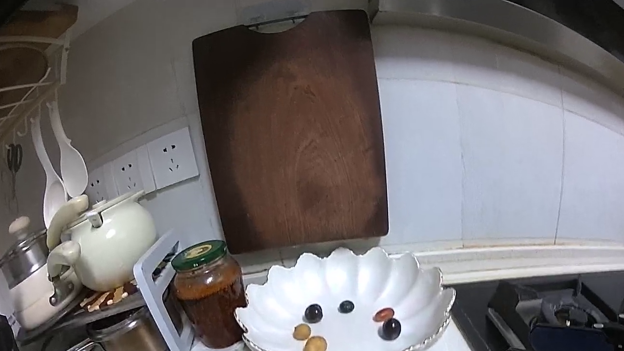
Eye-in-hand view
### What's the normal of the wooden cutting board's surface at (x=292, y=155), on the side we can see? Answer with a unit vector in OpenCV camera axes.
[-0.02, 0.11, -0.99]

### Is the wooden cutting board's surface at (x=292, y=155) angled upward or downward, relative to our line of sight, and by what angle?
2 degrees down

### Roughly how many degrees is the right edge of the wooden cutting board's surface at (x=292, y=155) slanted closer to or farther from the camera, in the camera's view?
5 degrees closer

